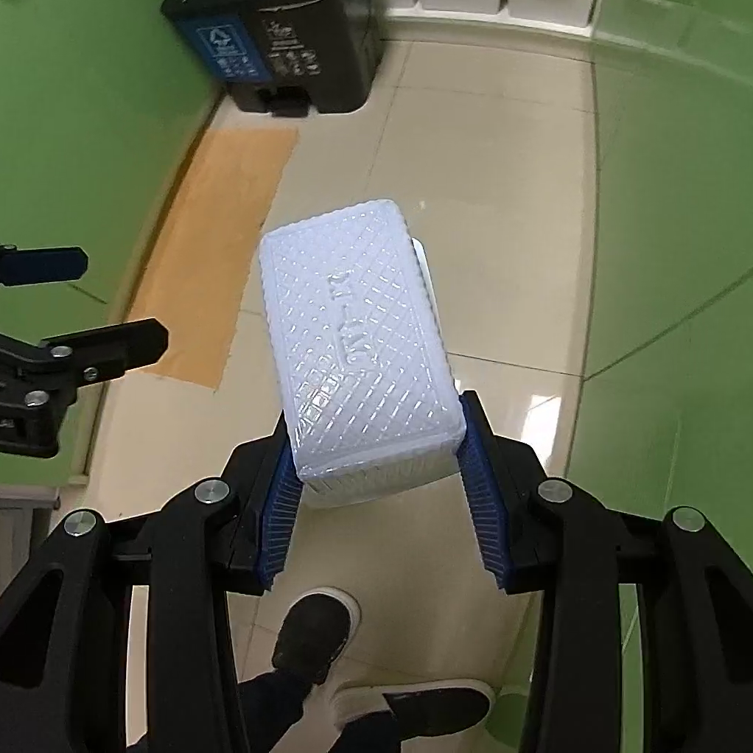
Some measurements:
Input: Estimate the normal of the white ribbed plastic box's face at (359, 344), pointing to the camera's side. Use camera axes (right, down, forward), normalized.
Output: (-0.11, -0.23, -0.97)
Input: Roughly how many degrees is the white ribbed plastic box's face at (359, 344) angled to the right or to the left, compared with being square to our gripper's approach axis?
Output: Left by 7 degrees
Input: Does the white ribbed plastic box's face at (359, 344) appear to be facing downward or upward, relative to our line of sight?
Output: Up
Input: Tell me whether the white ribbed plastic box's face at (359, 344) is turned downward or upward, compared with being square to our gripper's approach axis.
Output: Up
